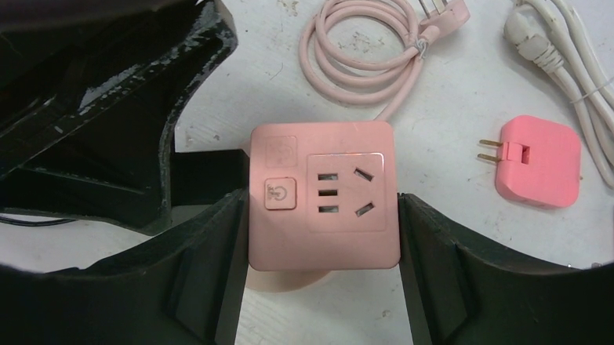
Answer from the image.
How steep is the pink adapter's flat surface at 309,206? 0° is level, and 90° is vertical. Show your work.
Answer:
Normal (right, down, forward): (-0.11, -0.16, -0.98)
Up: (0.01, -0.22, -0.98)
Result: 7 deg
